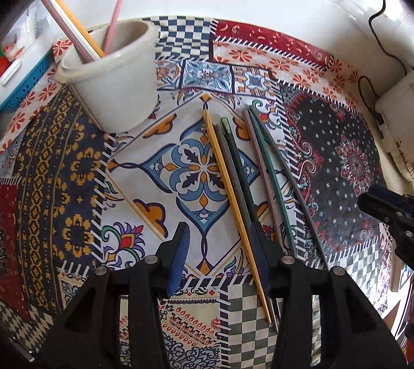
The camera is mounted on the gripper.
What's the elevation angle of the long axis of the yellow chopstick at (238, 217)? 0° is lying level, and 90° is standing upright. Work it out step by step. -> Ends: upper (203, 109); lower (270, 324)
Axis, lower to upper (right, down, forward): [-0.27, -0.94, 0.21]
Up: [0.12, -0.27, -0.96]
Result: 1°
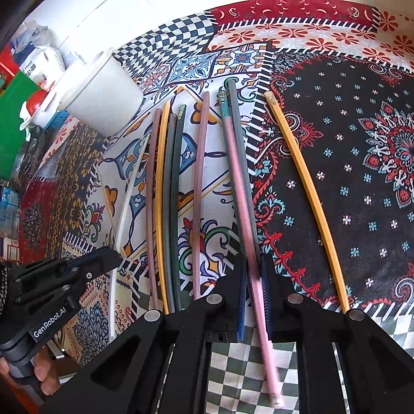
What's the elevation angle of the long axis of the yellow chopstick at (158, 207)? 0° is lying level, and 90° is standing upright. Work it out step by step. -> Ends: lower (167, 314); upper (168, 100)
Axis, upper to lower (right, down, forward): [0.07, 0.96, -0.28]
Up: [-0.39, -0.23, -0.89]
Result: 0°
